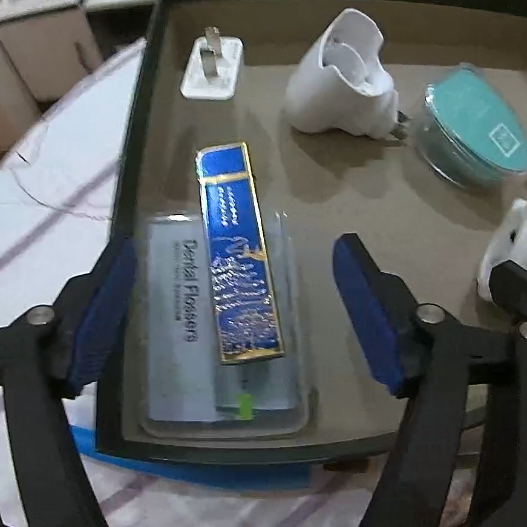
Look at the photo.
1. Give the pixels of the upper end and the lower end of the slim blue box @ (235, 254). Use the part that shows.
(219, 145) and (252, 361)
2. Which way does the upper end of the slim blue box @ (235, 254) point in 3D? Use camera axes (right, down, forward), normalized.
x=-0.17, y=-0.95, z=0.27
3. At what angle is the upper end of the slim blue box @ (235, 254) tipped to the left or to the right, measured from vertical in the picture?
9 degrees to the left
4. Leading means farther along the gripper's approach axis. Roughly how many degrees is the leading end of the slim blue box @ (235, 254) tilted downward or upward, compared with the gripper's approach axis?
40 degrees upward
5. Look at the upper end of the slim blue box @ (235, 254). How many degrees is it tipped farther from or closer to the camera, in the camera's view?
20 degrees farther from the camera
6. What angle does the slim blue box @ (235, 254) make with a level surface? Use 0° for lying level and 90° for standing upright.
2 degrees
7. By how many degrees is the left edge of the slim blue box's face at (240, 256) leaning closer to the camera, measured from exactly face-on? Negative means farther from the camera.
-3
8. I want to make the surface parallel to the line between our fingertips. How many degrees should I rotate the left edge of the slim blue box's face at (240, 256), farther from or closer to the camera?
Turn it 5 degrees closer to the camera
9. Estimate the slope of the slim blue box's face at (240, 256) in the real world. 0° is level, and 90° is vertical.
2 degrees
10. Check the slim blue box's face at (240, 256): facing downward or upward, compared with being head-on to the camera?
Upward
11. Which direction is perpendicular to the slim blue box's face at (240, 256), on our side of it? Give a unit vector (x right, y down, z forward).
x=0.00, y=-0.27, z=-0.96
